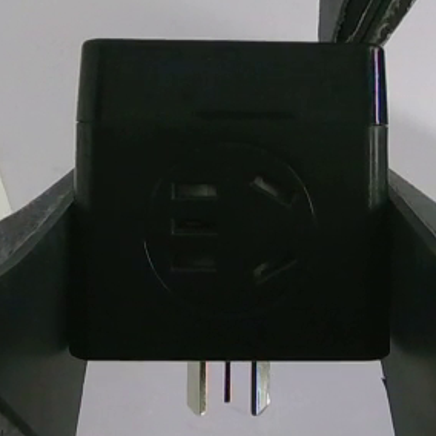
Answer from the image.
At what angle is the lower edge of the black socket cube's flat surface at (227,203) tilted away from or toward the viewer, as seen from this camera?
6 degrees away
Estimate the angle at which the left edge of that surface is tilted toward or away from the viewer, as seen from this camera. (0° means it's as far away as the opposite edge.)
1 degree toward
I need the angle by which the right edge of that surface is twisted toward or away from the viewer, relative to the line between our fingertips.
2 degrees away
